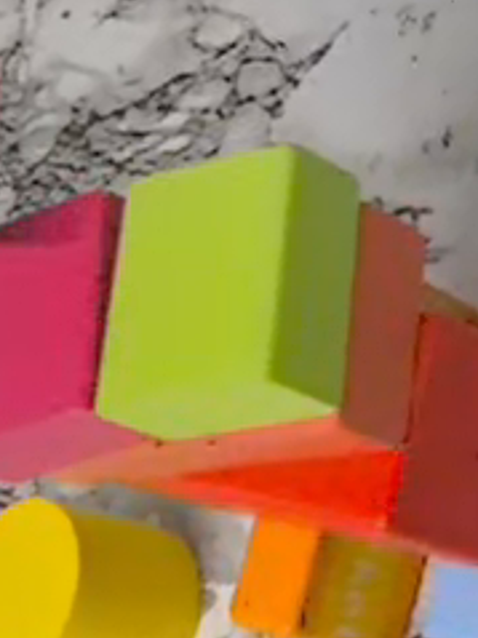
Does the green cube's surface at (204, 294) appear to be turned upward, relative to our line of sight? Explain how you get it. Normal (right, down, forward): (-0.66, -0.29, -0.69)
Result: Yep
